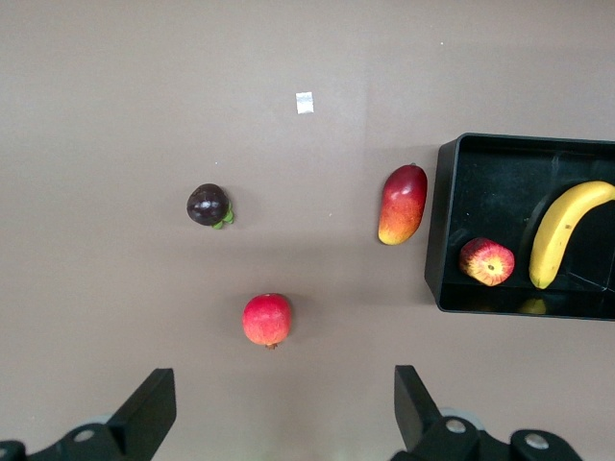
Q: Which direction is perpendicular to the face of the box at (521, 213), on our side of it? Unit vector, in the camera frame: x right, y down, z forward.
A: x=-0.03, y=0.19, z=-0.98
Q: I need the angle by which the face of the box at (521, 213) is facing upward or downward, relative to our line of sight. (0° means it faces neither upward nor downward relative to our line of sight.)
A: down by 10°
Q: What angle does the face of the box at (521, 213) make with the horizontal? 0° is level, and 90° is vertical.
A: 0°
